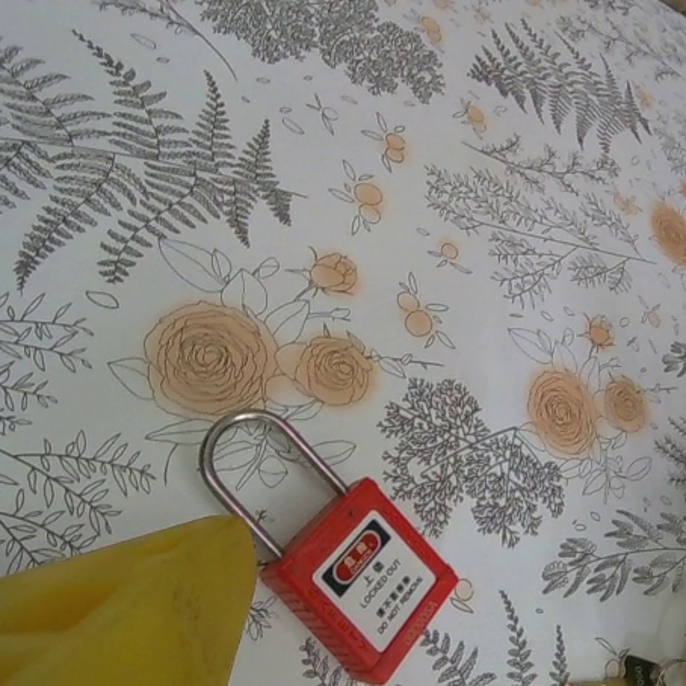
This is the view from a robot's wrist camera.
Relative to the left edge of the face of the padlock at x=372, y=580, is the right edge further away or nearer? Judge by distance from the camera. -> further away
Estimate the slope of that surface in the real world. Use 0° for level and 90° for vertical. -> 0°
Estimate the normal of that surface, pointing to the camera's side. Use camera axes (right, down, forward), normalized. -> x=0.35, y=-0.37, z=-0.86
